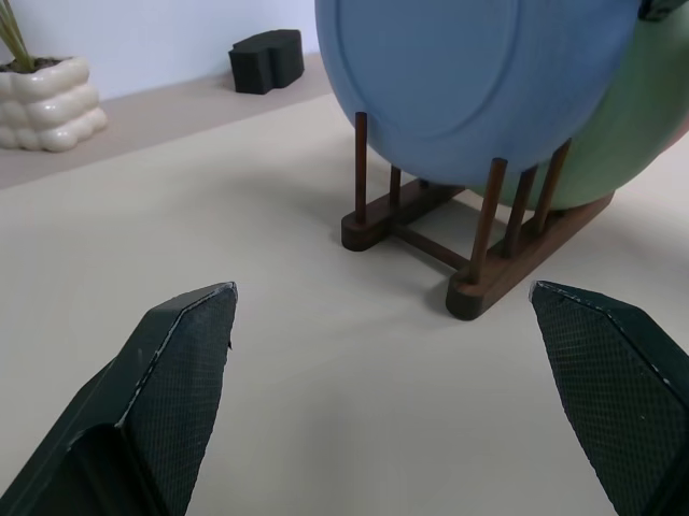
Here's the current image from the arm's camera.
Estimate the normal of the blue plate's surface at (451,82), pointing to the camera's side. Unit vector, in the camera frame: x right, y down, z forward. (-0.74, 0.45, -0.49)
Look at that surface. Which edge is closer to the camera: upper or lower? Upper.
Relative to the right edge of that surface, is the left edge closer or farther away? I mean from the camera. Farther away.
